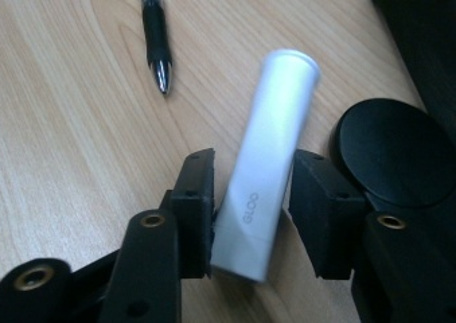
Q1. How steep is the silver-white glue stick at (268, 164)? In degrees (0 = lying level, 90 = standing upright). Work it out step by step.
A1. Ends: upper (299, 51); lower (236, 275)
Axis, lower to upper (right, down, forward): x=0.30, y=-0.91, z=0.30
Up: x=0.07, y=-0.45, z=-0.89
Result: 9 degrees

